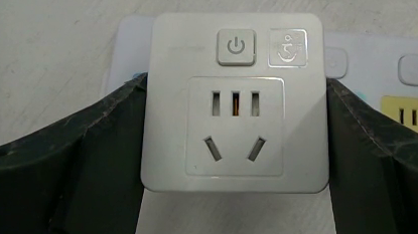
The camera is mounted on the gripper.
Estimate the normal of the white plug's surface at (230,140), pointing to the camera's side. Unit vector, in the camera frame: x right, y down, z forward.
(-0.13, -0.07, -0.99)
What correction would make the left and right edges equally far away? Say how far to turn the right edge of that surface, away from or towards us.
turn it 4° away from us
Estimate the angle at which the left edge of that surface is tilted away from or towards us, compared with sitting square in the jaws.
1° away
